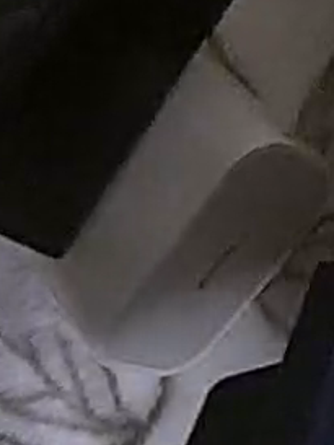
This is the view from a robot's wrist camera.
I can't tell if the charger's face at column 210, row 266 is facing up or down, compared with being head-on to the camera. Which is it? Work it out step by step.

Normal (right, down, forward): [0.53, 0.63, -0.57]
Result: down

